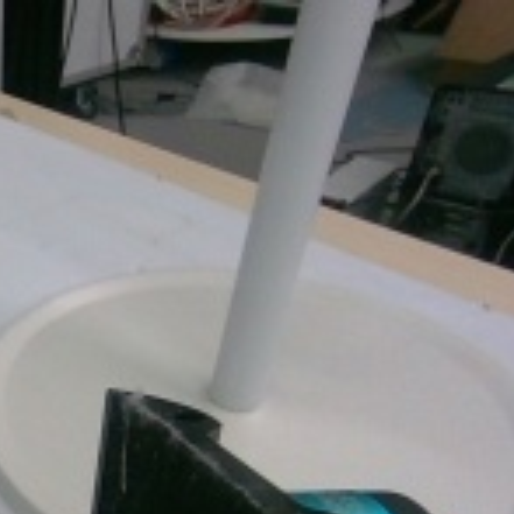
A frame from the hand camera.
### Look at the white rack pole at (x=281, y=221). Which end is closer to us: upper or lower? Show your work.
Ends: upper (x=346, y=0); lower (x=227, y=408)
Axis, lower to upper (right, down, forward): [0.18, -0.88, -0.44]
Result: upper

